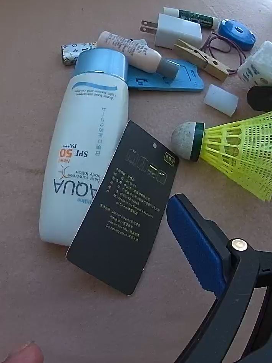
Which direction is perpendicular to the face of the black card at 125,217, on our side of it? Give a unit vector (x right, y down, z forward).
x=0.57, y=-0.13, z=-0.81

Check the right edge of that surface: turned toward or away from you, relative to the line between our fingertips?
Away from me

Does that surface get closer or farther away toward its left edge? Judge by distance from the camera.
Closer

